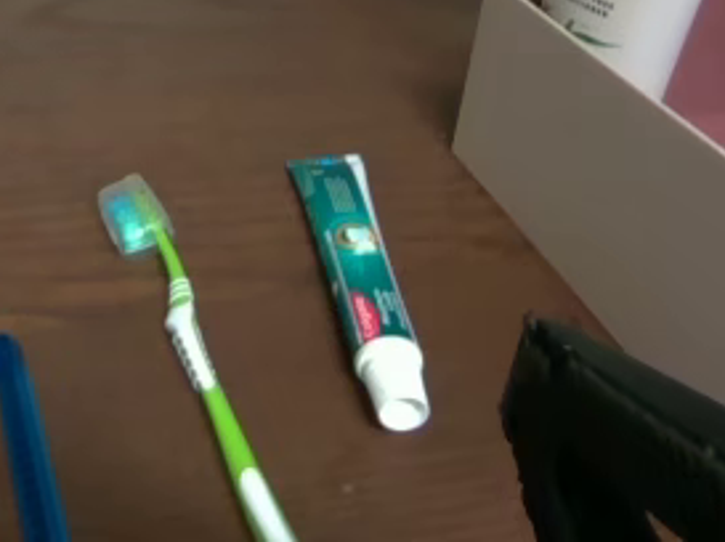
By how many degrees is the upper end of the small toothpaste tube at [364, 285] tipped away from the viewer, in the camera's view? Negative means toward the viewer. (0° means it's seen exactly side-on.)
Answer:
44
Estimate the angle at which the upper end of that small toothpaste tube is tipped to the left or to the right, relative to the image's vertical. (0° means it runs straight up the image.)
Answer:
17 deg left
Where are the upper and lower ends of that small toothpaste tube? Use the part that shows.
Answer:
[323, 152] and [407, 430]
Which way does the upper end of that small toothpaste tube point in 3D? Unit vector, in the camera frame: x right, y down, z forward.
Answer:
[-0.19, -0.70, 0.69]
